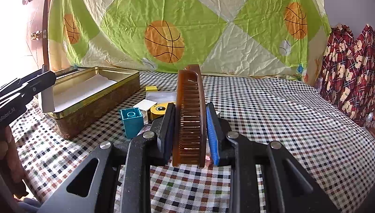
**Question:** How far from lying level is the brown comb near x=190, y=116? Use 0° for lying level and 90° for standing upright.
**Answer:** 35 degrees.

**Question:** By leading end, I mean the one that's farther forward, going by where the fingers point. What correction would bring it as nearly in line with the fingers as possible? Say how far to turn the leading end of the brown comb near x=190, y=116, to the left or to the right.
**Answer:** Turn it right by 1 degree.

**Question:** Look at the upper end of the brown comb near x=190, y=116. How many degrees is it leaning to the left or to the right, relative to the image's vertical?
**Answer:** Left by 1 degree.

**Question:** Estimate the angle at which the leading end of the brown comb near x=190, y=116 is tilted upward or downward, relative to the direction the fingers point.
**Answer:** Up by 36 degrees.

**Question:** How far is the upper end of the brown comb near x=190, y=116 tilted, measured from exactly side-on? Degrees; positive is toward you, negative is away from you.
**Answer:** -24

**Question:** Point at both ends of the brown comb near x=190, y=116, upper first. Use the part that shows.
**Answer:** x=189, y=64 and x=191, y=167

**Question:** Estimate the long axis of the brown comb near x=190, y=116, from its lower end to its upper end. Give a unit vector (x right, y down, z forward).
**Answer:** x=0.00, y=-0.91, z=0.42

